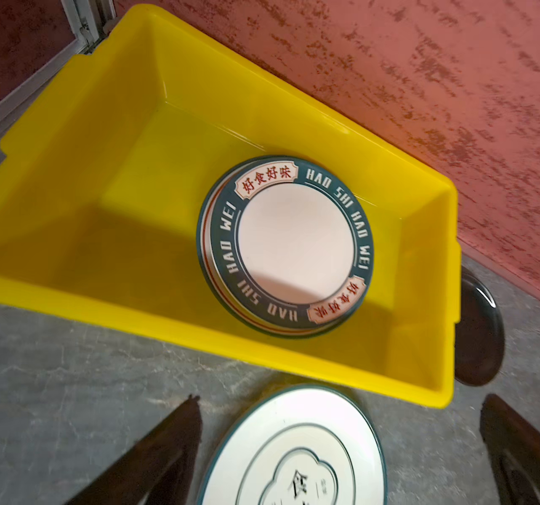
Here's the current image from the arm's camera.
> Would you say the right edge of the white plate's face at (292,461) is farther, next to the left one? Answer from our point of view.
yes
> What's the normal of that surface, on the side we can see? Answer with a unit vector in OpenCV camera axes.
[0.21, -0.28, -0.94]
